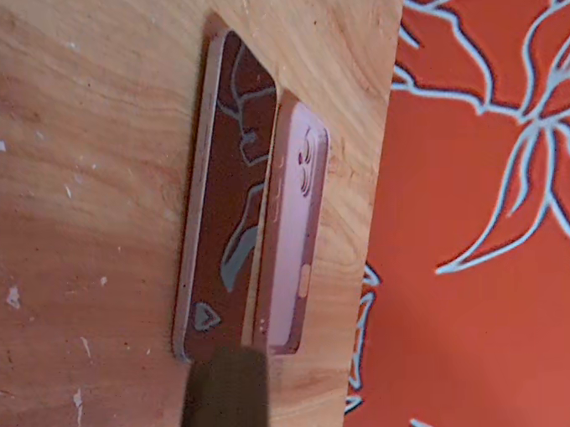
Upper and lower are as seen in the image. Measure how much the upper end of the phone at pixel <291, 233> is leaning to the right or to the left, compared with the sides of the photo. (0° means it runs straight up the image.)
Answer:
7 degrees right
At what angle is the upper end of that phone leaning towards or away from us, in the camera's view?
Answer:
4 degrees away
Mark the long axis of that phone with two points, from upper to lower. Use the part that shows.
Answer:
<307, 94> and <278, 355>
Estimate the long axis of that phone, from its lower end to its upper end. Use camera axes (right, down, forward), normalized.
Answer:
[0.08, -0.99, 0.09]
